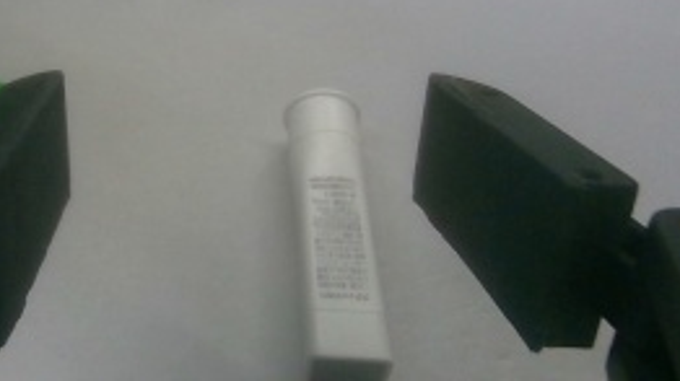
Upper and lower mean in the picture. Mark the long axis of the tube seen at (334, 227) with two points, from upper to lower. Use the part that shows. (316, 93) and (354, 380)
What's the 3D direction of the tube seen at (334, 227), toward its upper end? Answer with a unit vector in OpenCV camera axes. x=-0.10, y=-0.80, z=0.59
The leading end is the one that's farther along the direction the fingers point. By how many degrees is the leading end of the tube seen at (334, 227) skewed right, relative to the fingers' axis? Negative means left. 5
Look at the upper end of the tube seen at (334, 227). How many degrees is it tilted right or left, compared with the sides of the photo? left by 7 degrees
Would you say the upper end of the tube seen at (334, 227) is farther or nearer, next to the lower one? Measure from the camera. farther
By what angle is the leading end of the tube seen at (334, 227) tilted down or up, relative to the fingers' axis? up by 25 degrees
